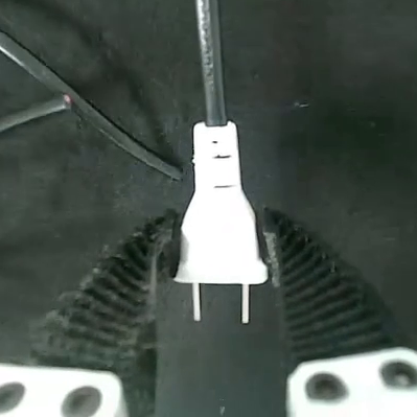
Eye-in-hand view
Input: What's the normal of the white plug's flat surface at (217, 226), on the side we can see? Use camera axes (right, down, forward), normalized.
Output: x=0.01, y=0.13, z=-0.99
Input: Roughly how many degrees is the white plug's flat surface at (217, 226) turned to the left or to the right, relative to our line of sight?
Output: right by 2 deg
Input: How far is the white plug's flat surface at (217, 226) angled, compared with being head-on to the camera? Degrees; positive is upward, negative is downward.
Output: -10
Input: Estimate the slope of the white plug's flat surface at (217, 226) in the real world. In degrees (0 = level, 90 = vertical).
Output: 14 deg
